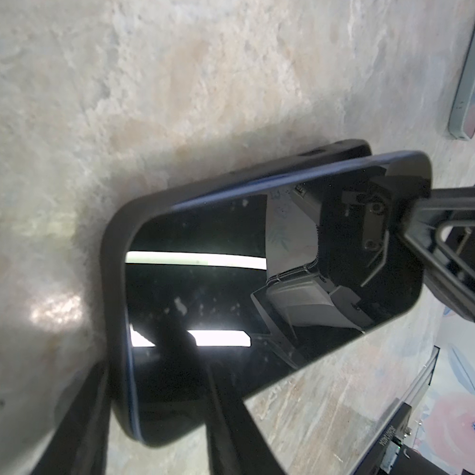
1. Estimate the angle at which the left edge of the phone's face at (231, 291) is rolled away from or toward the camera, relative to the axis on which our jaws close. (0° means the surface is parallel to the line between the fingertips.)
Toward the camera by 29 degrees
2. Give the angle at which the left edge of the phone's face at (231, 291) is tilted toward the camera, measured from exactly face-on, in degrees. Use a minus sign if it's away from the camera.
45
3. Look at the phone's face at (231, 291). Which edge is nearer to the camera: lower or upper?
The upper edge
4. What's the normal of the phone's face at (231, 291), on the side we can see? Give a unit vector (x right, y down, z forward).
(0.68, 0.25, -0.69)
